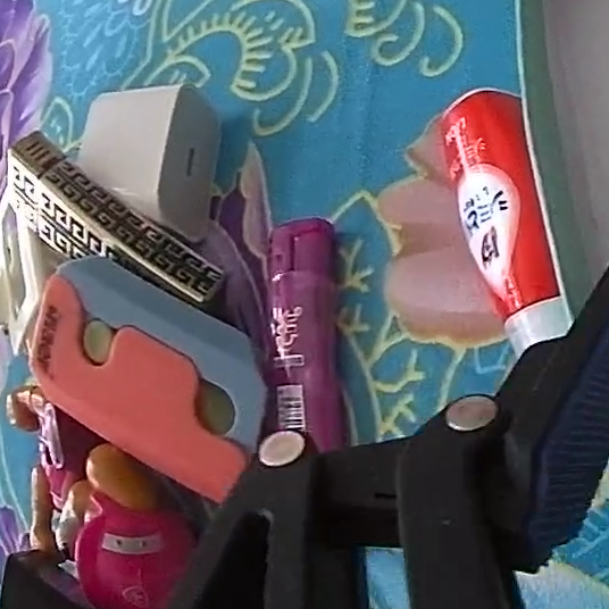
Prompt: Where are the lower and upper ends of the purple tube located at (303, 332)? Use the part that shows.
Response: (311, 448) and (305, 216)

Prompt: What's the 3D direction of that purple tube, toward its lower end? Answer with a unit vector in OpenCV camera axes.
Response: x=-0.04, y=0.96, z=-0.29

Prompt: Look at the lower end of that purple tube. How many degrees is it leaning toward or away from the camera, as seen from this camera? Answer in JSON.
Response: {"direction": "toward", "degrees": 15}

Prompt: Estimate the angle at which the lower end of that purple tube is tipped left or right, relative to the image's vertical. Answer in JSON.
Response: {"direction": "right", "degrees": 2}

